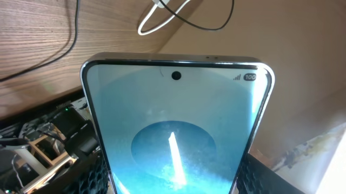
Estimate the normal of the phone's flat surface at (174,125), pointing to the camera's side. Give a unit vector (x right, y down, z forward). [-0.03, 0.49, -0.87]
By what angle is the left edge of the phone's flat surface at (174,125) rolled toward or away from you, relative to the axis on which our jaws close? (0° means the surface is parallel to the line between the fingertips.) 1° away from me
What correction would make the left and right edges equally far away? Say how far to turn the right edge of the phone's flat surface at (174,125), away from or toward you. turn it 1° away from me
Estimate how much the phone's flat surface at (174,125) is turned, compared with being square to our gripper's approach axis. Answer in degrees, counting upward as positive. -4
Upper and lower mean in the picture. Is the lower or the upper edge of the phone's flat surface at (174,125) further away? the lower edge
